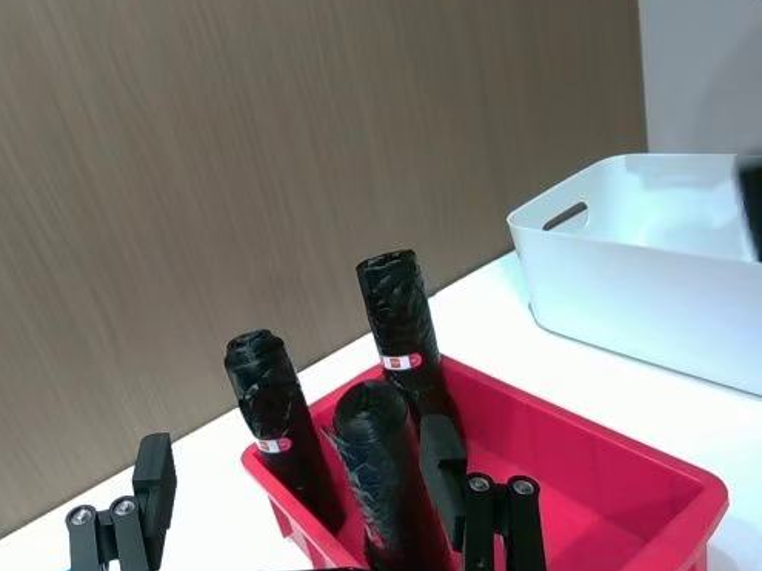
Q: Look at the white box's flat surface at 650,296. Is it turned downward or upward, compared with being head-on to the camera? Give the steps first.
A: Normal (right, down, forward): [-0.73, 0.50, -0.47]
Result: Downward
